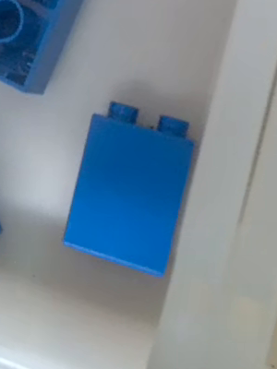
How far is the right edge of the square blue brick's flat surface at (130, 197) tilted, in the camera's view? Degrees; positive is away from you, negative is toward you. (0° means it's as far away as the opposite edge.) -7
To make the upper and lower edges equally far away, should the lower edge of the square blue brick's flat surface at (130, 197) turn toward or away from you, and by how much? turn it toward me by 5°
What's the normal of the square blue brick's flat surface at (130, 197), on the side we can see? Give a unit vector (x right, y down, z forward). (-0.11, 0.07, -0.99)
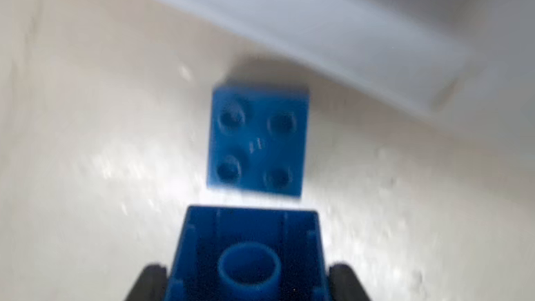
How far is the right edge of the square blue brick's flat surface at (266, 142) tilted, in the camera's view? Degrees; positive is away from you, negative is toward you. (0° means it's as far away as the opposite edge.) -3
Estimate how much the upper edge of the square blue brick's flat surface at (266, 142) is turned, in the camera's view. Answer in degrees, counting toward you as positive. 14
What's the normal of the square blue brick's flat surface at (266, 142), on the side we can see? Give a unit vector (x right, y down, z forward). (-0.05, 0.25, -0.97)
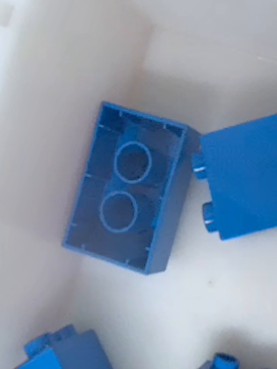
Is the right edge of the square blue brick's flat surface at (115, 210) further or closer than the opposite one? closer
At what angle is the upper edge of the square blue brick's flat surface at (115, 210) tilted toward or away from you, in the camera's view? away from me by 6°
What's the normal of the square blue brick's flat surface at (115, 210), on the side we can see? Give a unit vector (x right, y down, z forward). (-0.18, -0.14, -0.97)
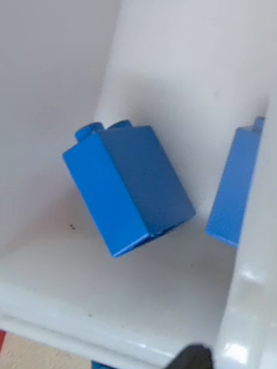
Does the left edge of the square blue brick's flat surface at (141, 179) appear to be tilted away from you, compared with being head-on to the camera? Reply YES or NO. NO
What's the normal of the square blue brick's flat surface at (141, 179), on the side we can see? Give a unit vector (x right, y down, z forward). (0.66, -0.46, -0.59)
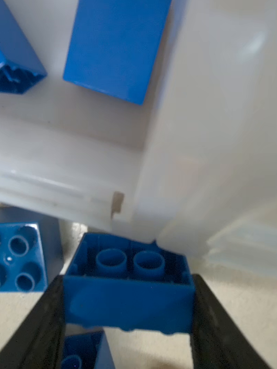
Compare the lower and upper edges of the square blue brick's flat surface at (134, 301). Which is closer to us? the upper edge
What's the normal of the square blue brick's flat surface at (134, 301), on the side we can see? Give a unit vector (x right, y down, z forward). (-0.01, 0.25, -0.97)
